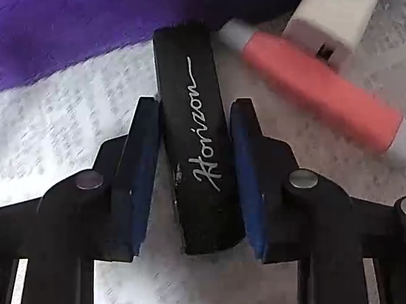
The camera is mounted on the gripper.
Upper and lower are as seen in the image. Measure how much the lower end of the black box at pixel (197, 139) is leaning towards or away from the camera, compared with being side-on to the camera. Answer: towards the camera by 13 deg
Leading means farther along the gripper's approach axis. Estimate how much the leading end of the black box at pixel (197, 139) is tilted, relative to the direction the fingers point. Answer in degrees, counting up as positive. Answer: 44
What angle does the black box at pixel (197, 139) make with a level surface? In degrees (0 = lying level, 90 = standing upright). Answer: 0 deg
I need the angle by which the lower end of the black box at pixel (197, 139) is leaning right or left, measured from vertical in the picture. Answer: right by 9 deg
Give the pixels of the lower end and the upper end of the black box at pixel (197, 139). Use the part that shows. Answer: (216, 251) and (179, 26)
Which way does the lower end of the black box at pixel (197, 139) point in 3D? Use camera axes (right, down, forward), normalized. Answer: (0.16, 0.97, -0.16)
